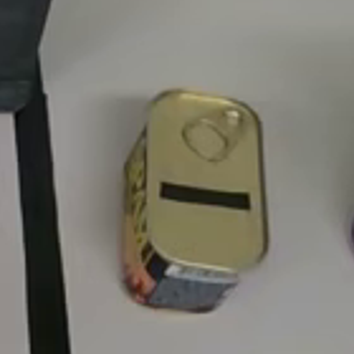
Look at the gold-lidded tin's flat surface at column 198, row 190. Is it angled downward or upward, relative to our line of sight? up
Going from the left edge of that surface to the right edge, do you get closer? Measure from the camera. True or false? false
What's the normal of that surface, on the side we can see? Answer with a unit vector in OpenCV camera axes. [0.30, -0.57, -0.76]
